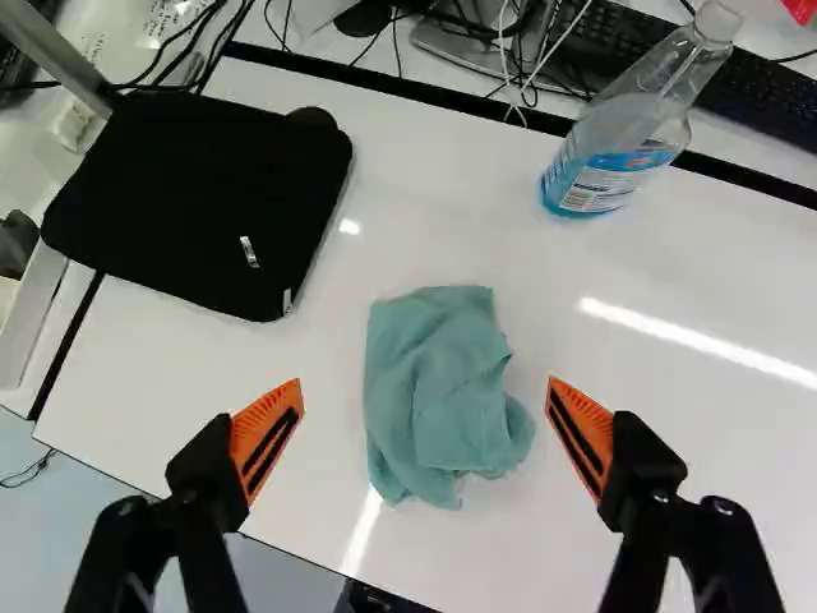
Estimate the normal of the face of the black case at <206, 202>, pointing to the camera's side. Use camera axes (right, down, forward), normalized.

(-0.02, -0.19, -0.98)

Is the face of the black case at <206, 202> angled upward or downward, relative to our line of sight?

upward

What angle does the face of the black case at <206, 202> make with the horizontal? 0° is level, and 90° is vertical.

1 degree

